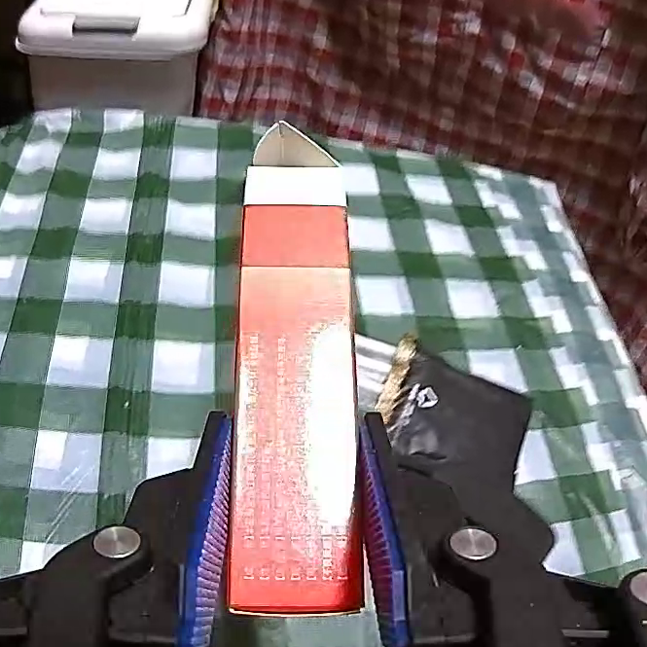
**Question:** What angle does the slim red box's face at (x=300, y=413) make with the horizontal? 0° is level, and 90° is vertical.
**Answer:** 15°

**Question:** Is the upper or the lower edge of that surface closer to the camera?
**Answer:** the lower edge

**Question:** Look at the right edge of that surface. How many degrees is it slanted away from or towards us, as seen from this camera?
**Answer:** 2° away from us

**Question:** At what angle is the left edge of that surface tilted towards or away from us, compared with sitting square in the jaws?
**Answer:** 1° towards us

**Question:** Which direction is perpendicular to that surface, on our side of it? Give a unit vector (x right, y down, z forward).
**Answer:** (0.07, -0.45, -0.89)

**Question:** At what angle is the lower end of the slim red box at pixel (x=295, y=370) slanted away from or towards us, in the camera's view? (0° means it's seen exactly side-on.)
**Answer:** 27° towards us

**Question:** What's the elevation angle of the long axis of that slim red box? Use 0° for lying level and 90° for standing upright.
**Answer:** 13°

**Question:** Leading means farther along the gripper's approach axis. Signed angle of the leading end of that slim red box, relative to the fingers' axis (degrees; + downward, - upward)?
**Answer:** -44

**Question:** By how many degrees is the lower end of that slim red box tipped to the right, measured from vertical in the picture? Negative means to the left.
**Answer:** 0

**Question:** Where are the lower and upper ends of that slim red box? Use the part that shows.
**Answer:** (x=294, y=614) and (x=296, y=124)

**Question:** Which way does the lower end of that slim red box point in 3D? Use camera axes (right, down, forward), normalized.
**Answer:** (0.02, 0.89, -0.45)

